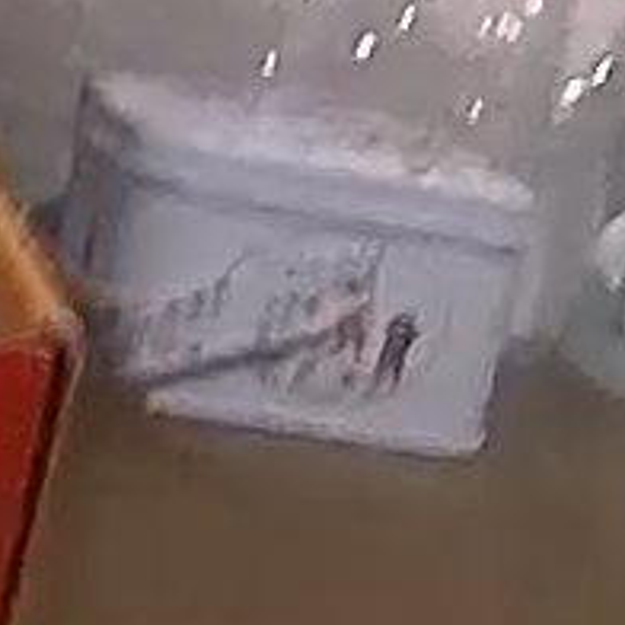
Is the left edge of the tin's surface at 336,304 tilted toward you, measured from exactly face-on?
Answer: Yes.
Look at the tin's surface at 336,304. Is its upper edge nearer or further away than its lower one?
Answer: Nearer.
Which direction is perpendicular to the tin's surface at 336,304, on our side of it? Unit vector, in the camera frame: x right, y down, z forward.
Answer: [0.37, 0.24, -0.90]
